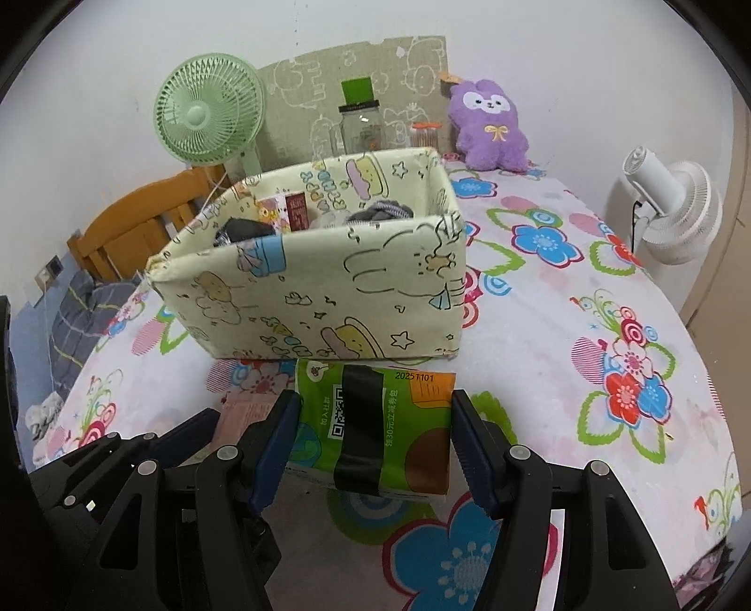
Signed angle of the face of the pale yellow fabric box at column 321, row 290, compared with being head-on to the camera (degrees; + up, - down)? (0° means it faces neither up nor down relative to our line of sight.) -42
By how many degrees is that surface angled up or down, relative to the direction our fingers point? 33° down
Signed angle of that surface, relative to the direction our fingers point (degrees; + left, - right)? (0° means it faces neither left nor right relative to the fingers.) 5
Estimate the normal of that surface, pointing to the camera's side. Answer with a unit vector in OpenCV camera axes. [-0.06, 0.70, -0.72]
